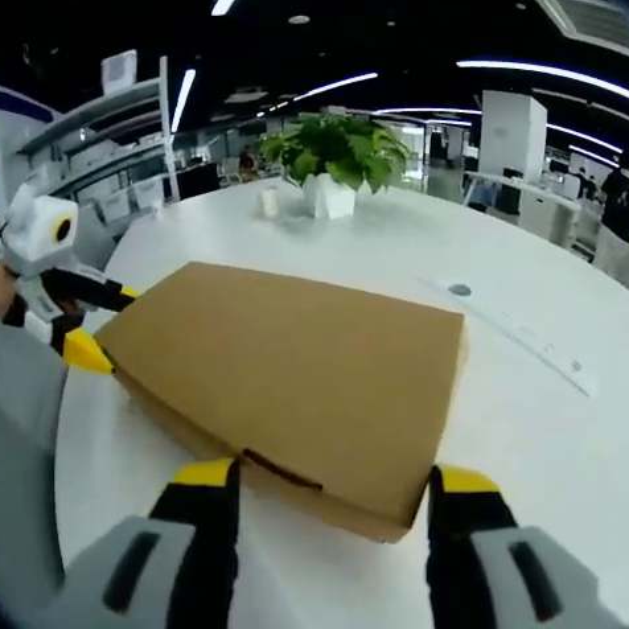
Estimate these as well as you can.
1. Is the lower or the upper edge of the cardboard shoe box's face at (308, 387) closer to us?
Lower
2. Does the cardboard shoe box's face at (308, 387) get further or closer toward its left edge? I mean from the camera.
Further
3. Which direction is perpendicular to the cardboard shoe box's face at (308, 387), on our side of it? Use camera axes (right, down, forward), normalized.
(-0.09, -0.81, -0.58)
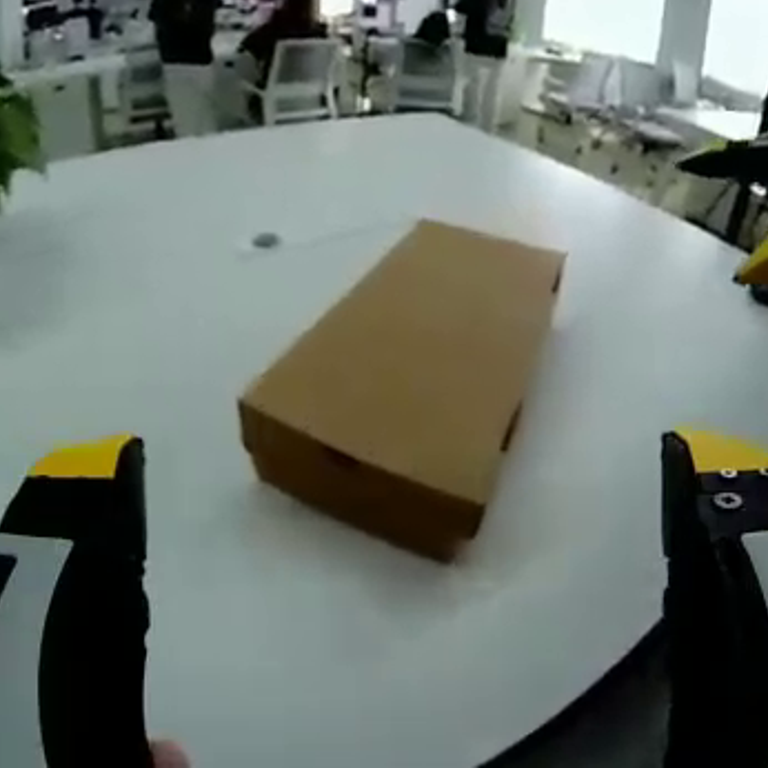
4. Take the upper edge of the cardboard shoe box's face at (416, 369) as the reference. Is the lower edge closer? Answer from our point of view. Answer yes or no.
Yes
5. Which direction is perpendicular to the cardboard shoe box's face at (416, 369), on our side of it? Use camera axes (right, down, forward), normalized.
(0.04, -0.69, -0.72)
